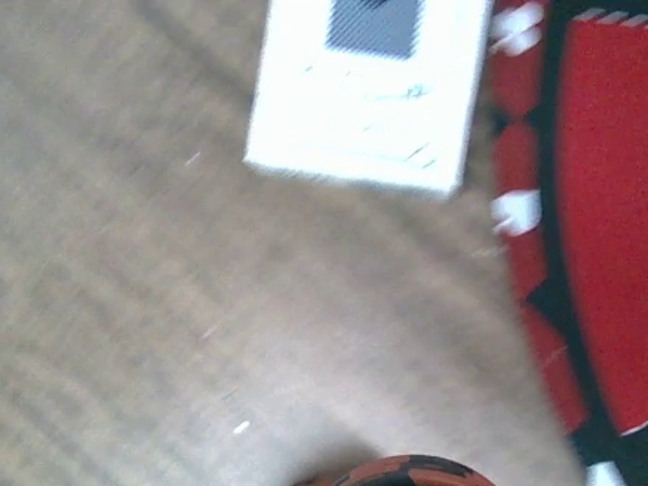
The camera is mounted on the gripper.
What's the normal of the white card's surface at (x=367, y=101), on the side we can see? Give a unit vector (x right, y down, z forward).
[-0.20, -0.12, -0.97]
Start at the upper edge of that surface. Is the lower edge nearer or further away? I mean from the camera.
Nearer
